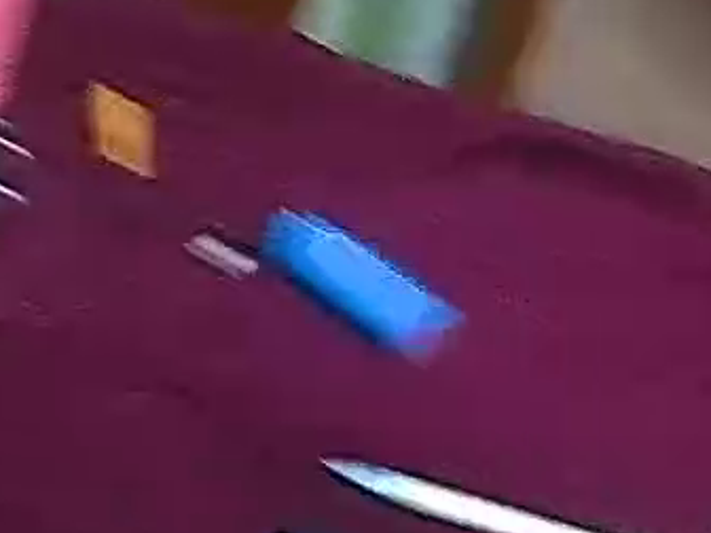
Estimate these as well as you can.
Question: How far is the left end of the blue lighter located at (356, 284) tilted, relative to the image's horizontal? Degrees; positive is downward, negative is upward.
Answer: -33

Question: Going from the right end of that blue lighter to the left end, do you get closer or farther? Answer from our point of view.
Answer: farther

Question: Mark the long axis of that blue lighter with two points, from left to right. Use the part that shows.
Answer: (265, 225) and (446, 344)

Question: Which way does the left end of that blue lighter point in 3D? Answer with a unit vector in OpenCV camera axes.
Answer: [-0.81, -0.50, 0.31]

